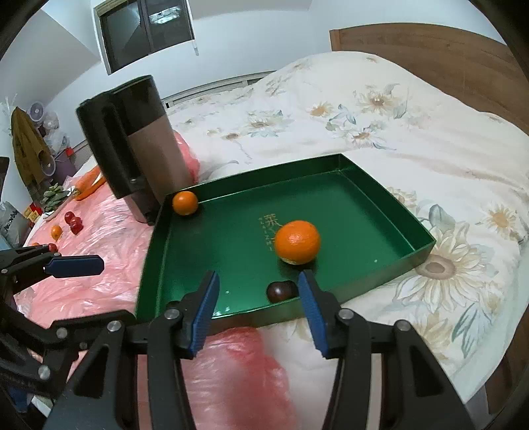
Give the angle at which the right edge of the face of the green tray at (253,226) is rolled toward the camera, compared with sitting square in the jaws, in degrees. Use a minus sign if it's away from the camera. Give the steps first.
Normal (right, down, forward): [-0.14, -0.76, -0.64]
Line between the fingertips: [1.00, 0.00, 0.03]
Result: 9
